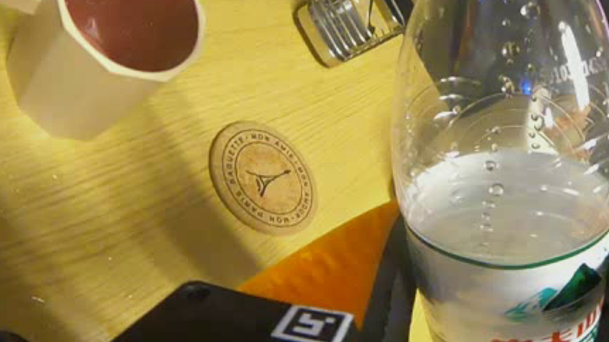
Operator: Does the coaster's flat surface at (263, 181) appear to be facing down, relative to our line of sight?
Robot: No.
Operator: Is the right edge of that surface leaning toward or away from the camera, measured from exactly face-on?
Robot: Away from the camera.
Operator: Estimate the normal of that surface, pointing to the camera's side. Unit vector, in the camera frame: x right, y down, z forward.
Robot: [0.61, -0.37, -0.70]
